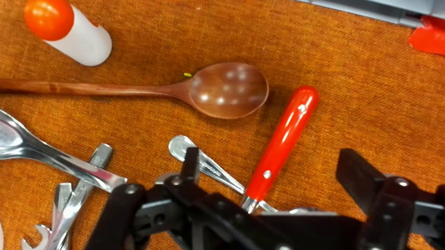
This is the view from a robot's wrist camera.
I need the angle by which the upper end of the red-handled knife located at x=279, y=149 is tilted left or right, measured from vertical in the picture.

right by 28 deg

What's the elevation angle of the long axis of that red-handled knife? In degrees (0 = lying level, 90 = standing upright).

6 deg

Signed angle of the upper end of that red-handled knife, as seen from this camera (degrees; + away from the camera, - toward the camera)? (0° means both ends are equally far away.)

-4

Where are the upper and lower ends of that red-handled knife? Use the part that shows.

x=312, y=87 and x=246, y=210

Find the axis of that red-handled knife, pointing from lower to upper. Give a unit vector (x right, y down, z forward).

[0.45, -0.89, -0.08]

